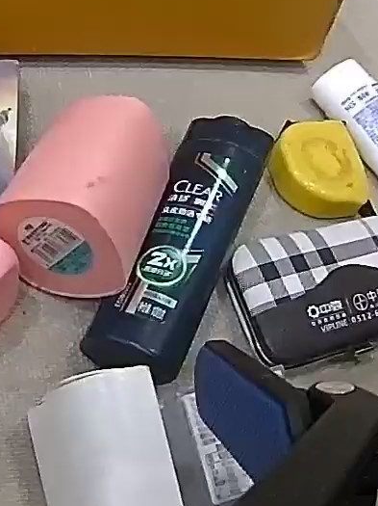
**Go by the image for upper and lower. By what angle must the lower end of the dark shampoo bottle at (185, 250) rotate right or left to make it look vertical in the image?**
turn it 23 degrees right

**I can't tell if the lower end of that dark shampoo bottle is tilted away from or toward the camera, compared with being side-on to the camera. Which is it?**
toward

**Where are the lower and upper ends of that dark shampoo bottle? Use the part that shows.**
(127, 382) and (238, 117)

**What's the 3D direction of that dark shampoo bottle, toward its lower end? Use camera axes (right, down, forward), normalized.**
[-0.32, 0.76, -0.56]

